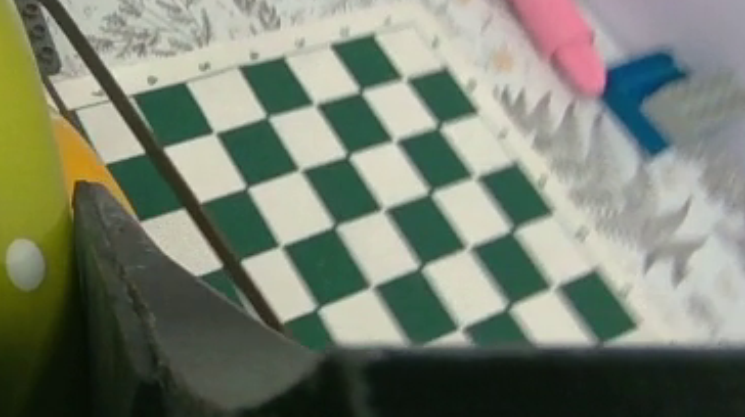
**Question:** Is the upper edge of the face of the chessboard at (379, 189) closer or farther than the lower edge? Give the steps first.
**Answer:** Normal (right, down, forward): (0.50, -0.46, -0.74)
Result: farther

